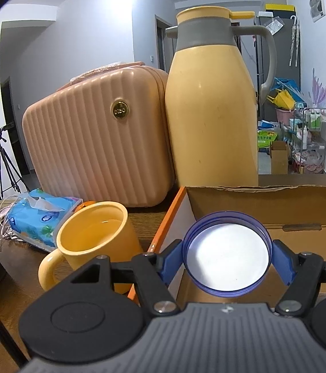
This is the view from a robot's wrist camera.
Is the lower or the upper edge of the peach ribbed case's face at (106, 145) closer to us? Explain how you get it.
Normal (right, down, forward): (-0.26, 0.49, -0.83)
Result: upper

